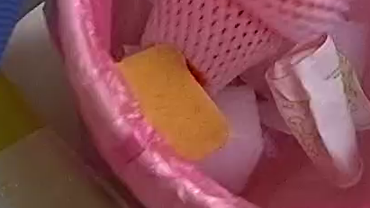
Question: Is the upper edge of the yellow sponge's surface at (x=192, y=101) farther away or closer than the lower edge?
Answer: farther away

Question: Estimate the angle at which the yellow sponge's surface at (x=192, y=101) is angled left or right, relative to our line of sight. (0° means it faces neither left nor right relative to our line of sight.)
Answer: 10 deg right

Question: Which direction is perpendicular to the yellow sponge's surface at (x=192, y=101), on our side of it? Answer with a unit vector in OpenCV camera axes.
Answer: x=0.16, y=-0.22, z=-0.96

